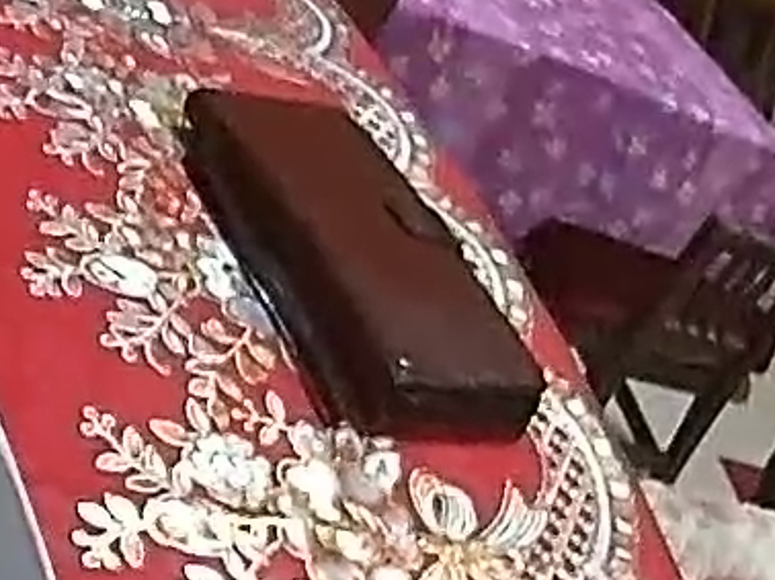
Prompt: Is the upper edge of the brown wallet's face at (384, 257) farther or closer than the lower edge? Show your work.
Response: Normal (right, down, forward): [0.43, -0.77, -0.47]
Result: farther

